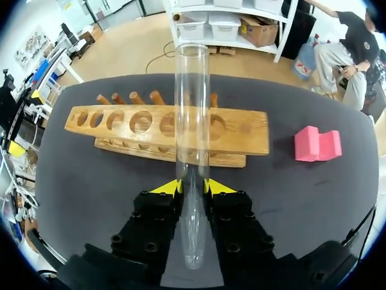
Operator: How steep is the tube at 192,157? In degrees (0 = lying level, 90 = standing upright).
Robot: 19 degrees
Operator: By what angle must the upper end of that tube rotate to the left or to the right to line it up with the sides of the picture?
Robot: Turn it right by 1 degree
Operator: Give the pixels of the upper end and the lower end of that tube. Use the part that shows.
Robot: 192,43 and 195,269
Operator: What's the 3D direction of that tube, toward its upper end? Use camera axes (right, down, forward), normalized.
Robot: x=-0.01, y=-1.00, z=-0.06
